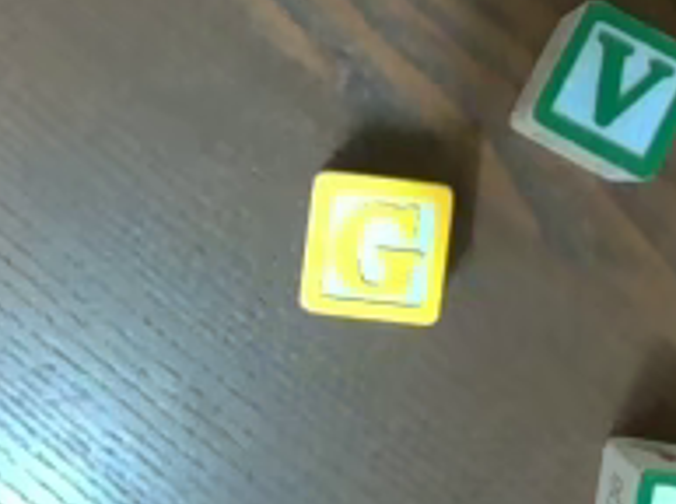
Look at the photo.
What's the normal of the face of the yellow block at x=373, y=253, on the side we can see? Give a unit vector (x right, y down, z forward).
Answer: (0.02, 0.08, -1.00)
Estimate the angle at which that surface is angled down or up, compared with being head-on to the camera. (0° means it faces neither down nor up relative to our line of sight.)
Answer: down by 5 deg
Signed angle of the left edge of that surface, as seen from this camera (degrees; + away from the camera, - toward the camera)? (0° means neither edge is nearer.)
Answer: -3
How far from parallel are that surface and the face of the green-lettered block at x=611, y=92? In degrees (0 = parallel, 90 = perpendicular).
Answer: 1 deg
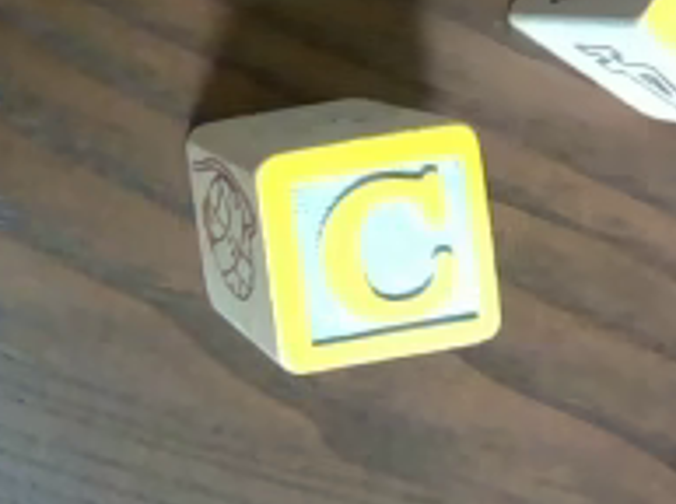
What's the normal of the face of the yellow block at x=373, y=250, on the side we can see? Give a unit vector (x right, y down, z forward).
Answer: (0.39, 0.22, -0.89)
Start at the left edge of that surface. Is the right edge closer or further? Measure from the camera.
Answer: further
